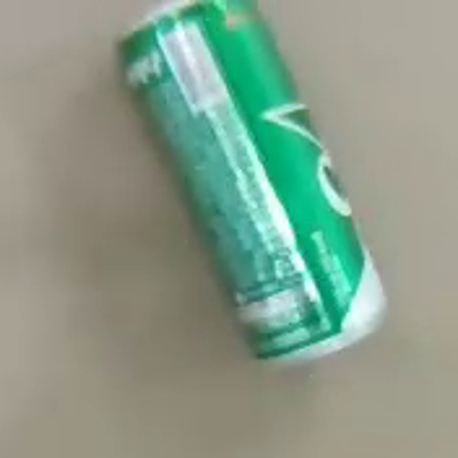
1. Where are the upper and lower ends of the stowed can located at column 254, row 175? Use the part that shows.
column 177, row 0 and column 328, row 353
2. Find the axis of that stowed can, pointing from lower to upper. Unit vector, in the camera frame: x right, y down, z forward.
x=-0.39, y=-0.92, z=0.05
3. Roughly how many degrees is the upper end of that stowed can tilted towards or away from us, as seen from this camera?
away from us by 6 degrees
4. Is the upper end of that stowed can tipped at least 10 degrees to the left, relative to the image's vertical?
yes
